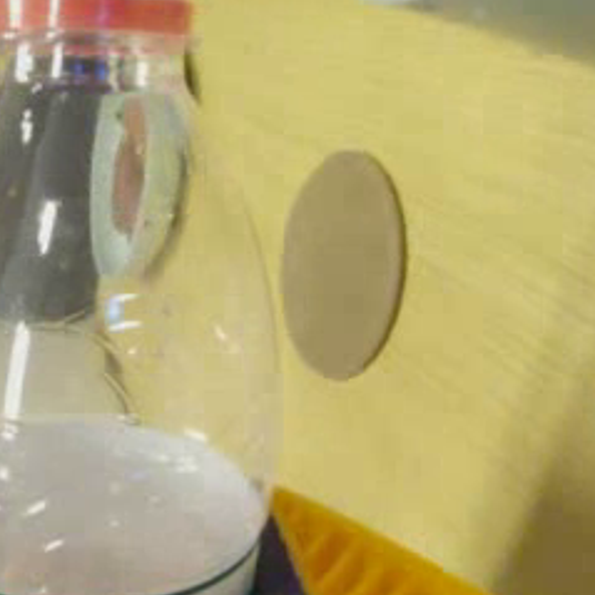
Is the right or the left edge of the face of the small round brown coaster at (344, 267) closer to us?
Right
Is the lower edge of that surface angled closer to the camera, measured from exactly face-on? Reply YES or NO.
YES
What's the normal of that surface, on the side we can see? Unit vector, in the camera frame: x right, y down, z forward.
(-0.92, -0.09, -0.39)
